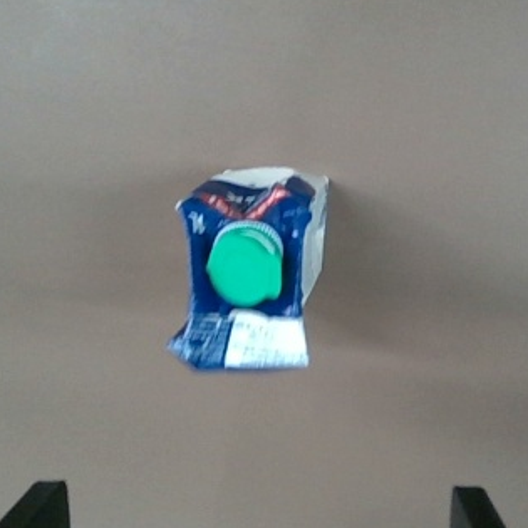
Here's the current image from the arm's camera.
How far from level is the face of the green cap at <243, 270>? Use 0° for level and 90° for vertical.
6 deg
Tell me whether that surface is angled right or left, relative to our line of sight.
left
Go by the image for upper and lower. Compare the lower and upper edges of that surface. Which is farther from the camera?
lower
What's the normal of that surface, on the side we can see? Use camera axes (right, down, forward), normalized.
(-0.20, 0.24, -0.95)
